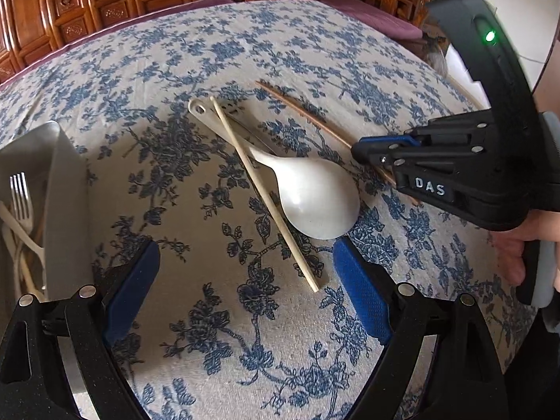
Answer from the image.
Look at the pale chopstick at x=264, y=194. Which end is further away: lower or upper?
the upper end
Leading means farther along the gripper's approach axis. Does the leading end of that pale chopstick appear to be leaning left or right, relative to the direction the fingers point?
left
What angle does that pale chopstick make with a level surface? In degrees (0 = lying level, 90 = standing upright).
3°
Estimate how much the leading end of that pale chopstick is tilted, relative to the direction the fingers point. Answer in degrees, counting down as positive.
-40
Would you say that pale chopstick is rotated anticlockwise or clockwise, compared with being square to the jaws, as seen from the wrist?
anticlockwise
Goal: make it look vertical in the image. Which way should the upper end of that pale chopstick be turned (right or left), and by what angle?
turn it right by 29°
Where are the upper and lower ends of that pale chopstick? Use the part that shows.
x=210, y=97 and x=317, y=291
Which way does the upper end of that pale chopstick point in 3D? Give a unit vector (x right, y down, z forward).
x=-0.46, y=-0.82, z=0.34
